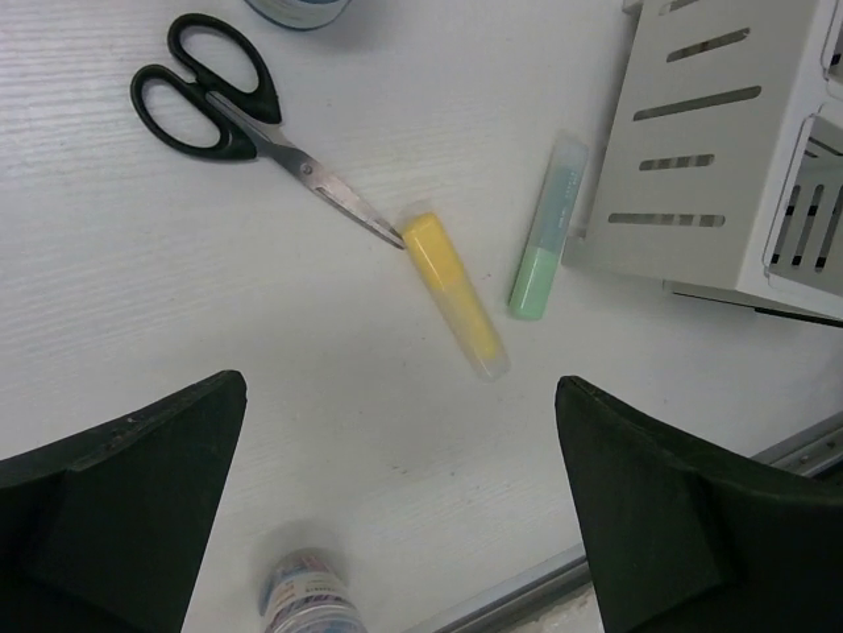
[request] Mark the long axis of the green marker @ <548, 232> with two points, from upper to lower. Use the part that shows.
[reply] <574, 138> and <523, 320>
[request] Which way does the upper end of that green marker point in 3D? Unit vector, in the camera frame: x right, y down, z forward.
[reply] x=0.26, y=-0.96, z=-0.02
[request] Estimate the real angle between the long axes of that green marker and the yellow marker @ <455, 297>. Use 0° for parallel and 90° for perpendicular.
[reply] 49 degrees
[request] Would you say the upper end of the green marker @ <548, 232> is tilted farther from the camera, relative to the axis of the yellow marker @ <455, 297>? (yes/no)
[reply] yes
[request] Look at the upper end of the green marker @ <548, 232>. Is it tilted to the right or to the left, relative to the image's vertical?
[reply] to the right
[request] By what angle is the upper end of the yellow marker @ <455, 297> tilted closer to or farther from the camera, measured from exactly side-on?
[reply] 26 degrees closer to the camera
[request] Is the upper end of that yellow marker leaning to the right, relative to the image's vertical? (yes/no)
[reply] no
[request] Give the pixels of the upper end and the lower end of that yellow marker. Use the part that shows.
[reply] <413, 217> and <496, 377>
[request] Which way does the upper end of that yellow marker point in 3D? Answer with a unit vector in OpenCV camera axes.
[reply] x=-0.44, y=-0.79, z=-0.43
